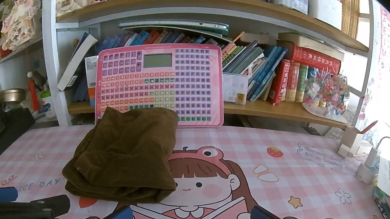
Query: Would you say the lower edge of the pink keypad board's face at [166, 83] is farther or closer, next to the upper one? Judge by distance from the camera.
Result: Closer
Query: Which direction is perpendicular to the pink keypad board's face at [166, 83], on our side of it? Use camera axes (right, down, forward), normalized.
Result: (0.11, -0.10, -0.99)
